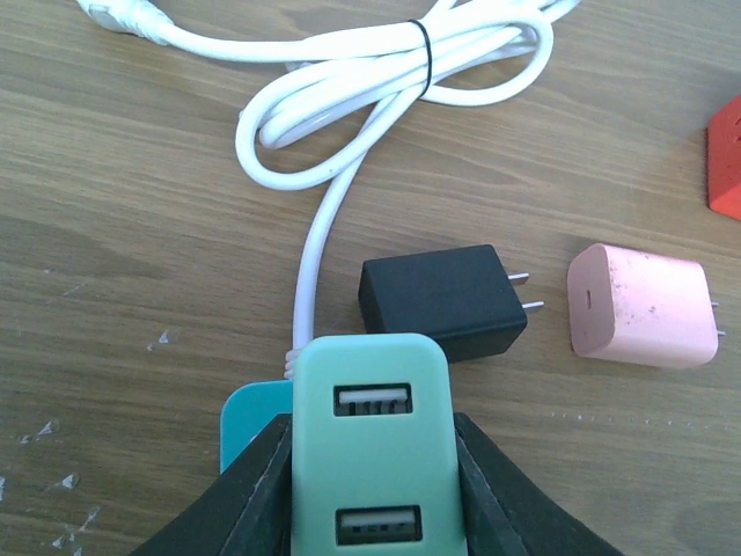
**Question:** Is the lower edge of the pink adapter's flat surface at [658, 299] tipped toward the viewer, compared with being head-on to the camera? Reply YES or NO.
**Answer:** YES

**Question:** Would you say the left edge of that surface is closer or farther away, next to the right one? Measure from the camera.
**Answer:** Closer

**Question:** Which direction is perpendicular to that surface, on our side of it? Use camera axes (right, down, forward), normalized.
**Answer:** (0.16, -0.36, -0.92)

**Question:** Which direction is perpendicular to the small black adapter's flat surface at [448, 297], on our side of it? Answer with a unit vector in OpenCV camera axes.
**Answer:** (0.13, -0.55, -0.82)

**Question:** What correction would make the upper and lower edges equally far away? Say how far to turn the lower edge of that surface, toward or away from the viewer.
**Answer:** Turn it 33° away from the viewer

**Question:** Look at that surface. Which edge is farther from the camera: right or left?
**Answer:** Right

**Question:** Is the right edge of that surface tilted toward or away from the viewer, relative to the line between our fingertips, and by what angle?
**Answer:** 8° away

